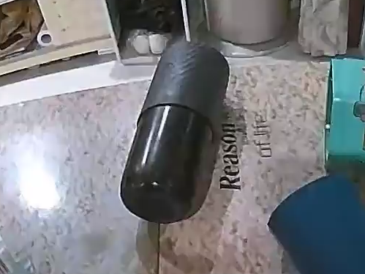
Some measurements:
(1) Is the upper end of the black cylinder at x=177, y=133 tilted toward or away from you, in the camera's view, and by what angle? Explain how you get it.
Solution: Ends: upper x=201, y=45; lower x=157, y=223
Axis, lower to upper (right, down, forward): x=0.19, y=-0.83, z=0.53
Result: 34° away from me
